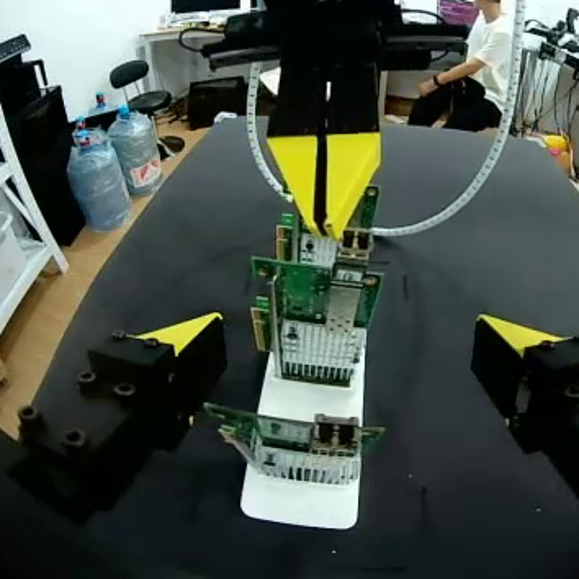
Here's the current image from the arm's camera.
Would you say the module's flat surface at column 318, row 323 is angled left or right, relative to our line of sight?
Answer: left
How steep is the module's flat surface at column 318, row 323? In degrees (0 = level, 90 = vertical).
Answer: 85 deg
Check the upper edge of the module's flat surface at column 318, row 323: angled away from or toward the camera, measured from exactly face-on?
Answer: toward
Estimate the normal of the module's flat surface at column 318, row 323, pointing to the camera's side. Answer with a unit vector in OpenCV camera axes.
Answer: x=-0.20, y=0.71, z=-0.67
